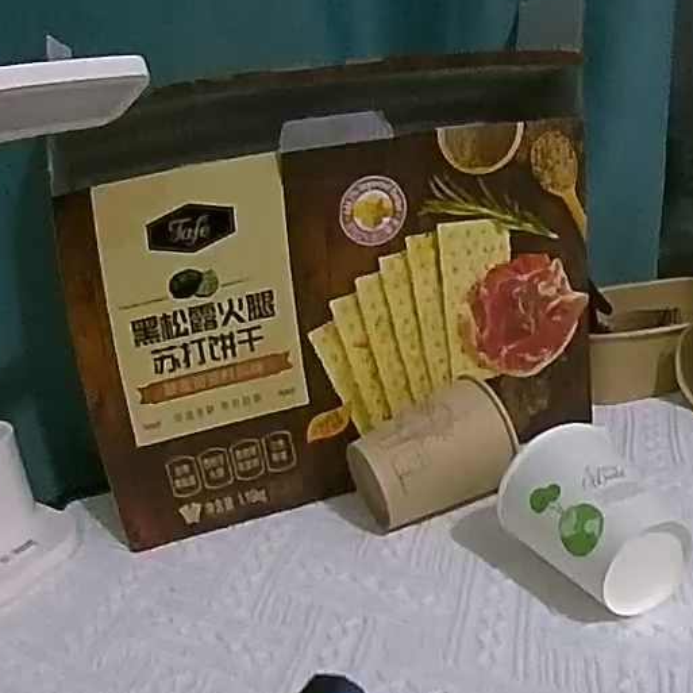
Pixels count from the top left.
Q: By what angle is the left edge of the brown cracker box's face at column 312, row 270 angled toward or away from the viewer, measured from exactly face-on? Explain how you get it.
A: Normal (right, down, forward): (0.24, 0.25, -0.94)
Result: 11° toward the viewer
